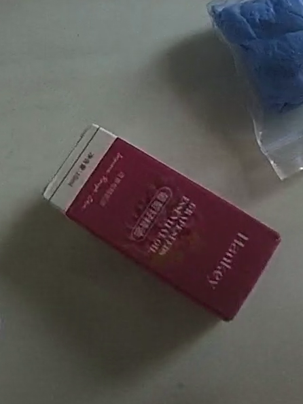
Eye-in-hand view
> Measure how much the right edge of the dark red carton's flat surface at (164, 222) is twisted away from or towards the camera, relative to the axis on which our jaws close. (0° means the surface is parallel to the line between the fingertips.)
2 deg towards
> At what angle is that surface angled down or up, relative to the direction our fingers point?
27 deg up
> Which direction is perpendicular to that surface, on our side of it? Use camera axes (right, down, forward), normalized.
[-0.06, -0.17, -0.98]
